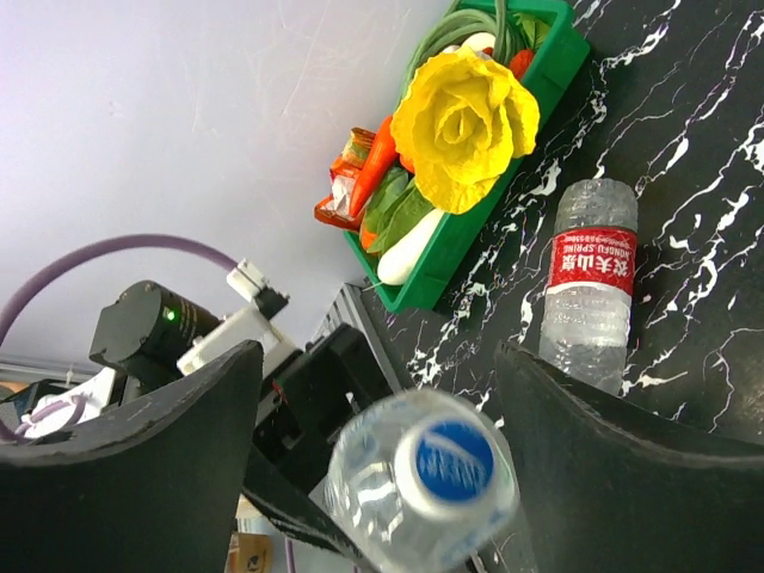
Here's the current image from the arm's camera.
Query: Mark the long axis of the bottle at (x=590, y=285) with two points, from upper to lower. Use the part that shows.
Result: (x=603, y=179) and (x=577, y=388)
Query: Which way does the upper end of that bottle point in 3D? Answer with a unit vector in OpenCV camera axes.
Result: x=0.17, y=-0.98, z=0.10
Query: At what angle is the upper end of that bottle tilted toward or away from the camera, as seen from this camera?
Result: 9° away.
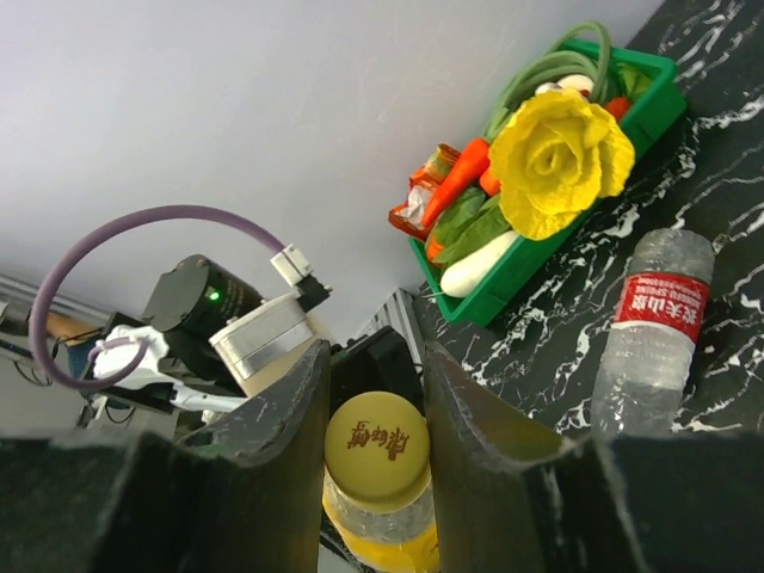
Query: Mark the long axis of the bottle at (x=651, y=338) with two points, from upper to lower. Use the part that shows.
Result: (x=678, y=229) and (x=624, y=445)
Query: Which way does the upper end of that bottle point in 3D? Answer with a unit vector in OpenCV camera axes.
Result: x=0.30, y=-0.95, z=0.11
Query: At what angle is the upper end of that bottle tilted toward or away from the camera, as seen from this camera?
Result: 9° away.
